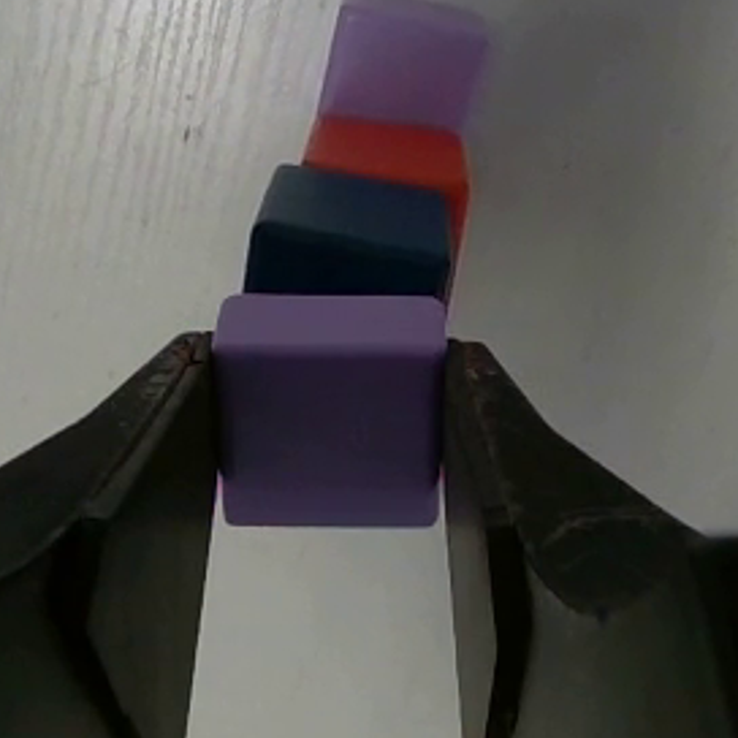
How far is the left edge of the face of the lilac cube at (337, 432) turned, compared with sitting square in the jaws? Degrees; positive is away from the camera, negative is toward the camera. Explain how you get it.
Normal (right, down, forward): [-0.01, 0.52, -0.85]
Line between the fingertips: [1.00, 0.00, -0.01]
Result: 0
